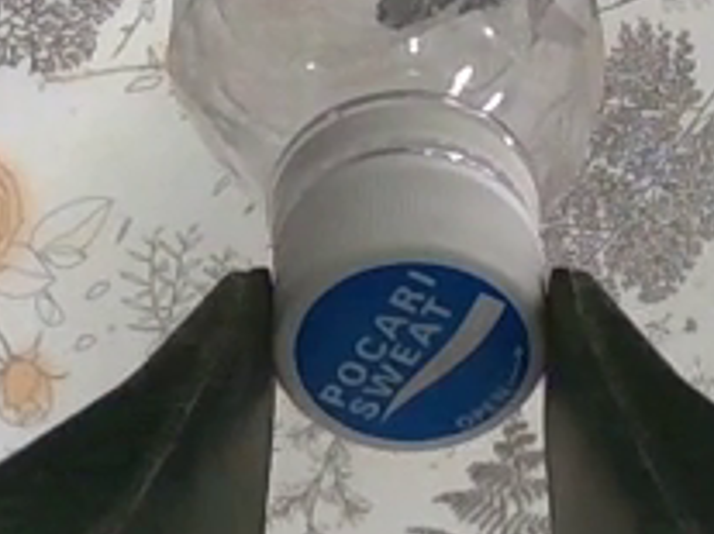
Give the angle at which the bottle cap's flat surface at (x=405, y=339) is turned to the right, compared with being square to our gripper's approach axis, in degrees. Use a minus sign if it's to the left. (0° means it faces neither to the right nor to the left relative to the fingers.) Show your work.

Normal (right, down, forward): x=0.04, y=0.54, z=-0.84
Fingers: x=0.04, y=-0.83, z=0.56
Result: 5

